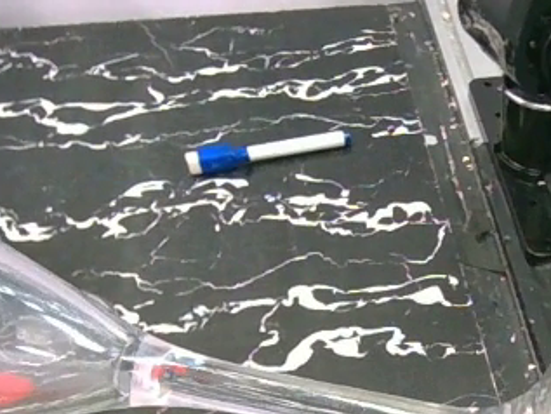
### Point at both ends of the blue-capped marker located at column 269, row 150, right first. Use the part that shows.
column 348, row 138 and column 186, row 164

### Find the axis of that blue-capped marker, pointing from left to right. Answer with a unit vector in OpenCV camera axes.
x=0.97, y=-0.22, z=0.09

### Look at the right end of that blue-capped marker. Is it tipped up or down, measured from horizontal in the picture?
Up

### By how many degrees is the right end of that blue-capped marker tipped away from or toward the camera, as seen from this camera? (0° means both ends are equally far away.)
6 degrees away

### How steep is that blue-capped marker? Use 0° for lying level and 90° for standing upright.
3 degrees

